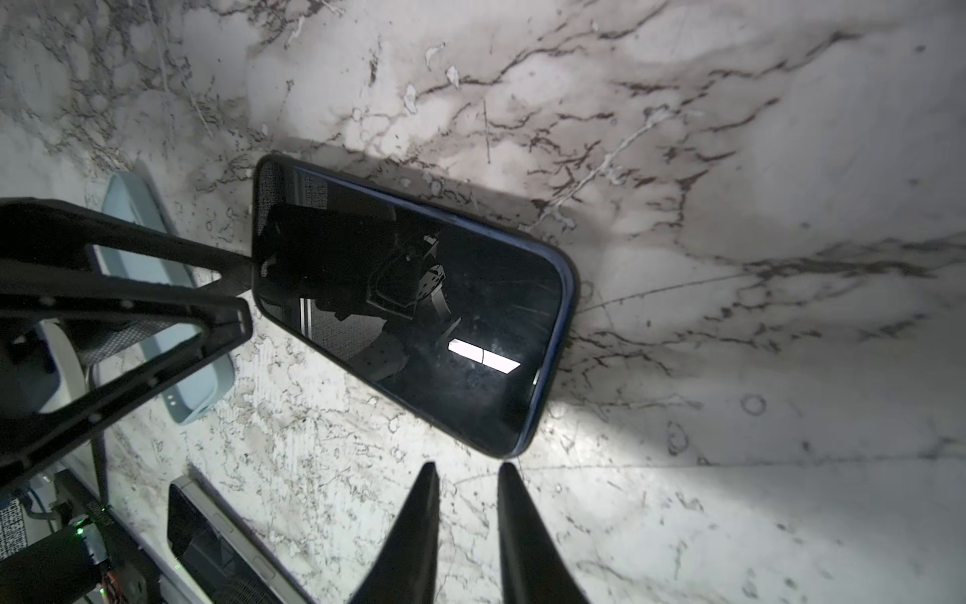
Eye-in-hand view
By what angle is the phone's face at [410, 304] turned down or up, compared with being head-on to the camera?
13 degrees down.
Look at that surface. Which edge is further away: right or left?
Left.
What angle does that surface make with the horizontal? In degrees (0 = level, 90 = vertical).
1 degree.
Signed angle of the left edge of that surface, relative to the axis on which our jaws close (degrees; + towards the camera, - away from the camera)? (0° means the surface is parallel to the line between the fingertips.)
-26
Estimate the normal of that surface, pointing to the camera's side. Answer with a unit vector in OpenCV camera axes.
x=-0.39, y=0.19, z=-0.90
